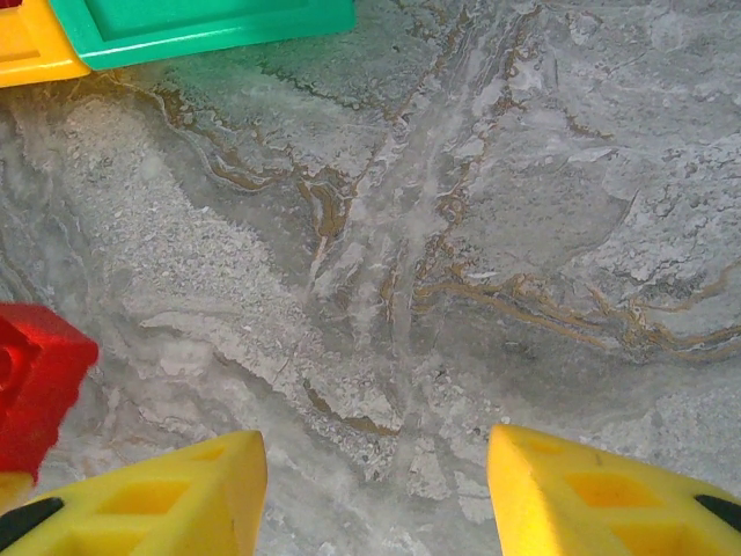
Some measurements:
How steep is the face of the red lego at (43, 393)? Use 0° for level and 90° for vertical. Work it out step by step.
Normal (right, down, forward): (0.87, 0.38, -0.32)
Up: (-0.25, -0.20, -0.95)
Result: 90 degrees
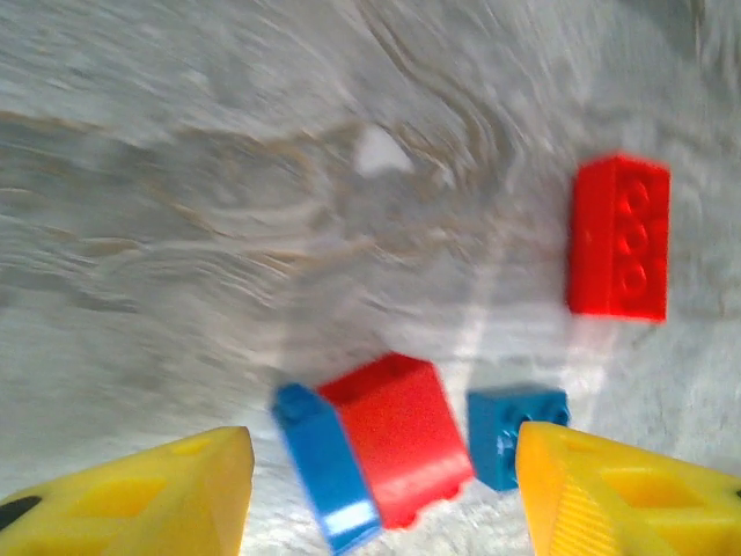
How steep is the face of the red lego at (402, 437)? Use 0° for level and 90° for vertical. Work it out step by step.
Normal (right, down, forward): (0.33, -0.04, -0.94)
Up: (0.34, -0.05, -0.94)
Result: 1 degree
